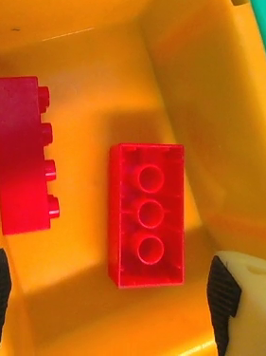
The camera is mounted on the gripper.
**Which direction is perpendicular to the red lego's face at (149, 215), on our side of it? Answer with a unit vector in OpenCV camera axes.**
(0.18, 0.07, -0.98)

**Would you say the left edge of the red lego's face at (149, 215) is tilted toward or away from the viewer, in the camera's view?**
Toward

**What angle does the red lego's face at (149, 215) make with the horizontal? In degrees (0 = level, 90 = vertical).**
6°

